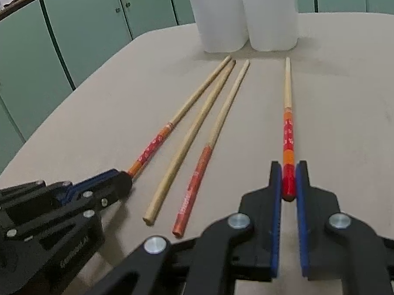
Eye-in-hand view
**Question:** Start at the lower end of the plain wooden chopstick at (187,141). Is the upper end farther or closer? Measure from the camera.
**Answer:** farther

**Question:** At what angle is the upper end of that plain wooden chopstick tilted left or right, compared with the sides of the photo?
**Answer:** right by 28°

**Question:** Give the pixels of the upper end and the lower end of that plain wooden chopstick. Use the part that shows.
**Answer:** (234,61) and (146,224)

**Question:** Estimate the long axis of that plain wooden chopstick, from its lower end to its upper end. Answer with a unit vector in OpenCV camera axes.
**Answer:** [0.35, -0.69, 0.63]

